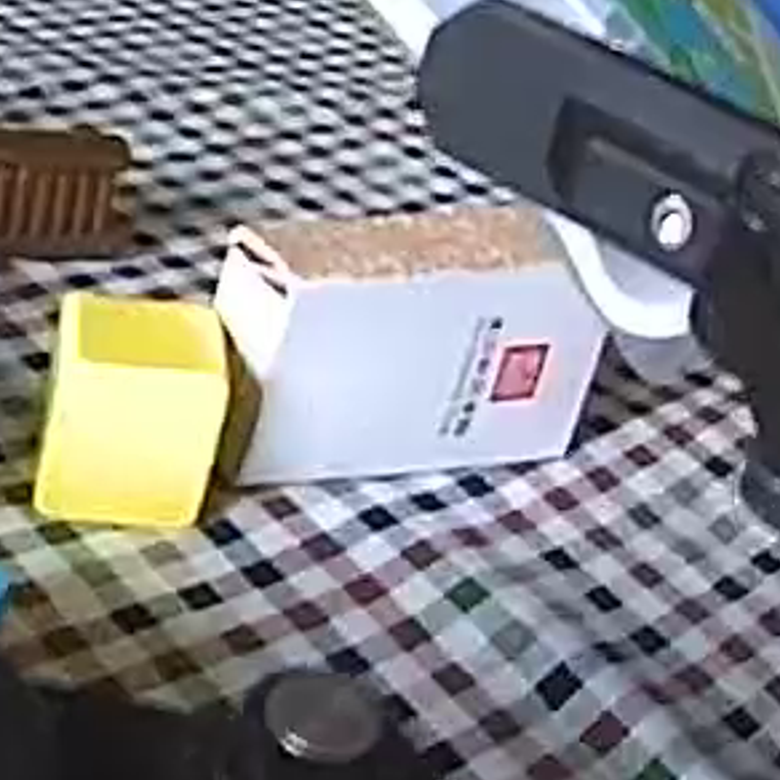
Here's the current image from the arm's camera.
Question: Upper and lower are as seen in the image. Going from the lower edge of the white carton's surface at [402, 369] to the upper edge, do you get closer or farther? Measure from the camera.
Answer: Closer.

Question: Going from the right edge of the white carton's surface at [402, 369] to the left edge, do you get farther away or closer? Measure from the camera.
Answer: Closer.

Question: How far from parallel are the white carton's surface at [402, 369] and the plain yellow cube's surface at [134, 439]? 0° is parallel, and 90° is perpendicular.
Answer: 15 deg.

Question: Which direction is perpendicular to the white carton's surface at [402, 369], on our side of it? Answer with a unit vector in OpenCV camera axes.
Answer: [0.45, 0.53, -0.71]

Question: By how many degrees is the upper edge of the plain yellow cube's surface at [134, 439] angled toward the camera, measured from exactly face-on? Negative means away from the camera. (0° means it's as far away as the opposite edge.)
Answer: 29

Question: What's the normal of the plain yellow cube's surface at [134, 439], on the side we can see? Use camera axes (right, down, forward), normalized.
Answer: [0.25, 0.45, -0.86]

